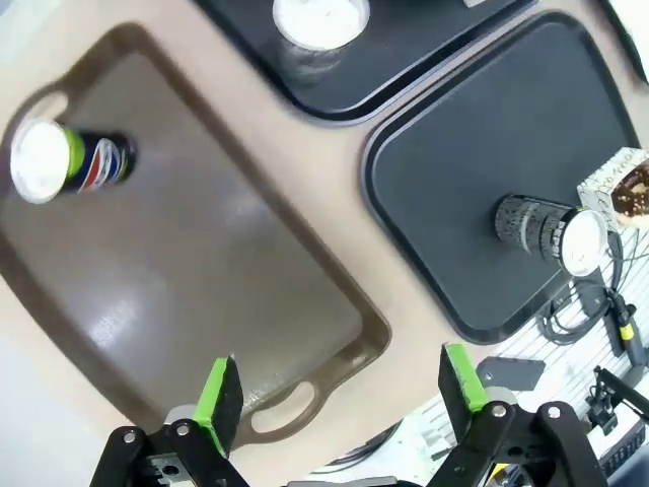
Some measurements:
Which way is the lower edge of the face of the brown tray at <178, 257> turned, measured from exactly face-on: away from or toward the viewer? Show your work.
Normal (right, down, forward): (0.10, 0.23, -0.97)
Result: Away from the viewer.
